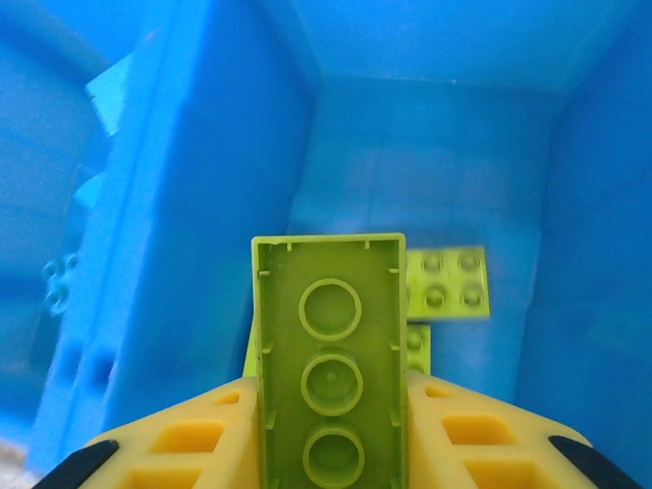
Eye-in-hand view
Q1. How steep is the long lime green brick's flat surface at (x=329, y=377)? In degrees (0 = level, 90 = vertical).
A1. 12 degrees

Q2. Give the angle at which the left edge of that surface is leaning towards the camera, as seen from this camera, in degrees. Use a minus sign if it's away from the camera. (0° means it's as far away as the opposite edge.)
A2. -2

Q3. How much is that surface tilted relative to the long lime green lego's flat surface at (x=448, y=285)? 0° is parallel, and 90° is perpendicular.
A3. 12 degrees

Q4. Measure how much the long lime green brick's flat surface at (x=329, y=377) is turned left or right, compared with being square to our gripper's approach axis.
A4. left by 3 degrees

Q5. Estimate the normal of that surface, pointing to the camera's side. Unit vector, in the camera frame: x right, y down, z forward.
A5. [-0.05, -0.02, -1.00]

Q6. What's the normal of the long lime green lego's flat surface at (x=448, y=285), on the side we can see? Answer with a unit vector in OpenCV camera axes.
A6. [-0.22, -0.14, -0.96]

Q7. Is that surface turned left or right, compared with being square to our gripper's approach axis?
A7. left

